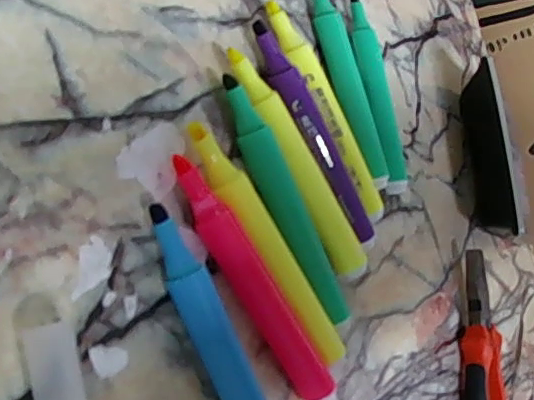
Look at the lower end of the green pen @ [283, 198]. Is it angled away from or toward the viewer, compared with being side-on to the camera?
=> away from the viewer
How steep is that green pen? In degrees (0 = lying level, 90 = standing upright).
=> 3°
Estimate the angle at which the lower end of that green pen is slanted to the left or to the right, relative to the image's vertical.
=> 26° to the right
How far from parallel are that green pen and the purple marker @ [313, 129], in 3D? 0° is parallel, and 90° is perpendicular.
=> 5°
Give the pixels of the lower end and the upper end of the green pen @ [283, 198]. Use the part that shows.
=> [342, 323] and [223, 75]
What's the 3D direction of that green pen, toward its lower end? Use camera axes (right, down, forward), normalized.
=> x=0.43, y=0.88, z=0.20
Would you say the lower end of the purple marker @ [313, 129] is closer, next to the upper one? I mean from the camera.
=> no
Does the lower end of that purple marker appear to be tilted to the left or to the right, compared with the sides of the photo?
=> to the right
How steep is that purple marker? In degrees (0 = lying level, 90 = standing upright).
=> 3°
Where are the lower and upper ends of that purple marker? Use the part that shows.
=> [370, 241] and [254, 20]
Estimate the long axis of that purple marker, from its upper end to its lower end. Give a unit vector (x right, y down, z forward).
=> x=0.47, y=0.84, z=0.27
